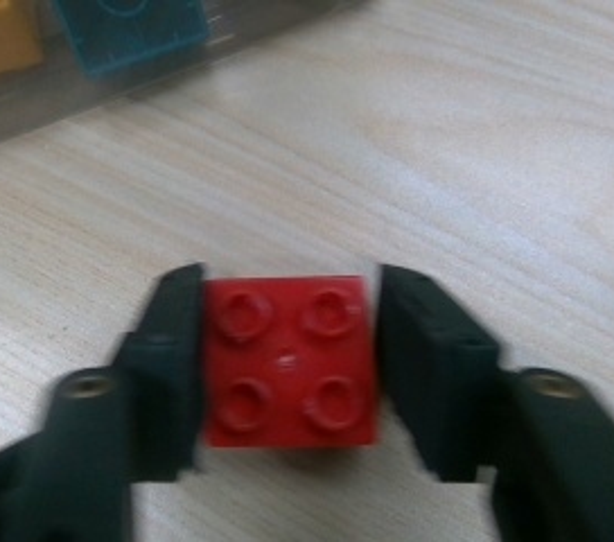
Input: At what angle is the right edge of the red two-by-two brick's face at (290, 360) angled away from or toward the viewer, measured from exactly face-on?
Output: 3° away from the viewer
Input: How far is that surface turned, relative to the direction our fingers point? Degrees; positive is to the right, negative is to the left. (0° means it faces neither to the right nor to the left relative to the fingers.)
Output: -2
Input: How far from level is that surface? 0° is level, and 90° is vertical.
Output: 1°
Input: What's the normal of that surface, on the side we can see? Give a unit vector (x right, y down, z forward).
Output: x=0.09, y=-0.22, z=-0.97
